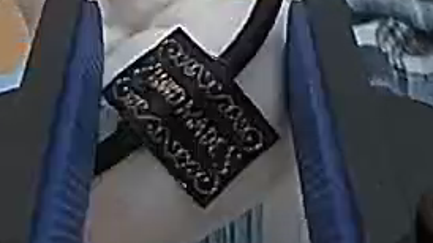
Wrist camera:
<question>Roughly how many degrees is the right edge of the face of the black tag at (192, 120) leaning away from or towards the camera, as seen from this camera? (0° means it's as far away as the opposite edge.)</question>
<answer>away from the camera by 6 deg</answer>
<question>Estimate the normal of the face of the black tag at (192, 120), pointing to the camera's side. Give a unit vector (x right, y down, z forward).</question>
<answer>x=0.13, y=-0.02, z=-0.99</answer>
